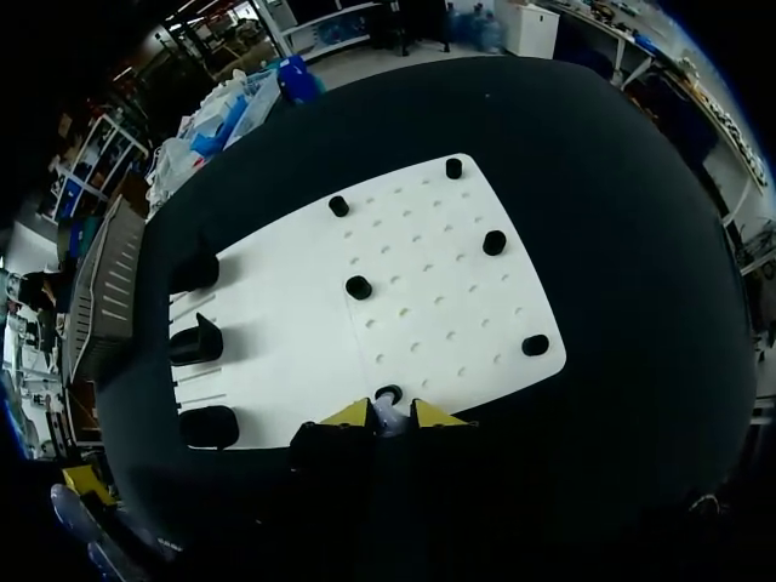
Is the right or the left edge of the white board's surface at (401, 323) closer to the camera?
Right.

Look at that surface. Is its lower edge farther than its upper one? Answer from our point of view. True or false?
False.

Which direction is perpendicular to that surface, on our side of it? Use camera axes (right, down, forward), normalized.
[-0.20, -0.26, -0.94]

